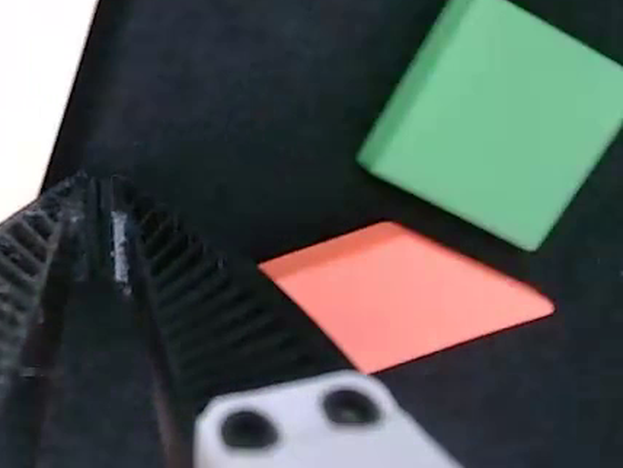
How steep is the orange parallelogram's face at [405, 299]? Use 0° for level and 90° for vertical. 2 deg
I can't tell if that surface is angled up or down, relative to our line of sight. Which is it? Down
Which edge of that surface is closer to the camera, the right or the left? Left
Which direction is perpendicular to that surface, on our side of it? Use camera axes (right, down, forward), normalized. x=0.29, y=0.38, z=-0.88
